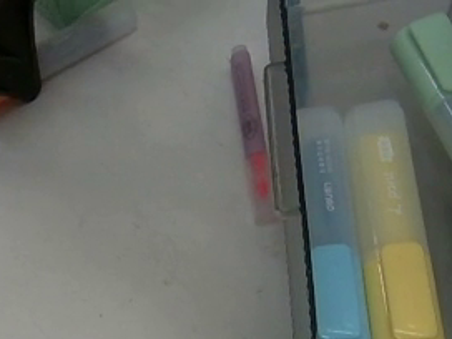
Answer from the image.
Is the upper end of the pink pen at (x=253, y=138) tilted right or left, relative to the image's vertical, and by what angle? Left by 9 degrees.
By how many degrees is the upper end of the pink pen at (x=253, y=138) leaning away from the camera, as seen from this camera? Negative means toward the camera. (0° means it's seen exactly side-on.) 39
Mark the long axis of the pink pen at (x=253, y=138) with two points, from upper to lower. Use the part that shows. (x=238, y=46) and (x=267, y=224)
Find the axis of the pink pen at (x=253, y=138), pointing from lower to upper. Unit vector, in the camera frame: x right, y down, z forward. (-0.15, -0.79, 0.59)
